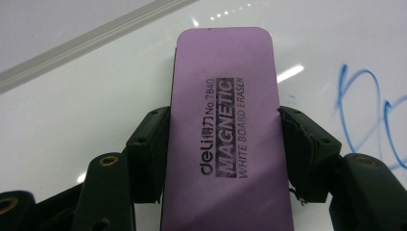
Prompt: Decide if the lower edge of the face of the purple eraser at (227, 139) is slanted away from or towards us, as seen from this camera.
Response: towards

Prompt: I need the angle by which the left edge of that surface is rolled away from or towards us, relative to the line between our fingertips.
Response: away by 2 deg

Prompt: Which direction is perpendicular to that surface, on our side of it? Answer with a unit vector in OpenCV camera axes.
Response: (-0.04, -0.32, -0.95)

